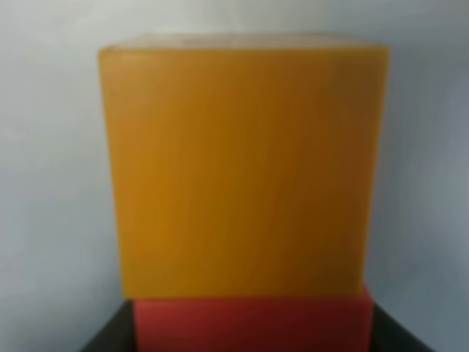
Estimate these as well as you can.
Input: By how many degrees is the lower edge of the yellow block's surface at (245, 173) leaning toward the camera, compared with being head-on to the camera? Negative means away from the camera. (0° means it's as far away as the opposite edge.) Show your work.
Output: Normal (right, down, forward): [0.01, 0.37, -0.93]
Result: -22
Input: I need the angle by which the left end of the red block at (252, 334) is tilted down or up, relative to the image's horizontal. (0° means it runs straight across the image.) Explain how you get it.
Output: Ends: left (132, 333); right (376, 335)
Result: 0°.
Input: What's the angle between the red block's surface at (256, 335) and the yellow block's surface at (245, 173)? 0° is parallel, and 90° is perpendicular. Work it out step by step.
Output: Normal (right, down, forward): [0.02, 0.41, -0.91]
Other normal: [0.01, 0.37, -0.93]
Result: 2°.
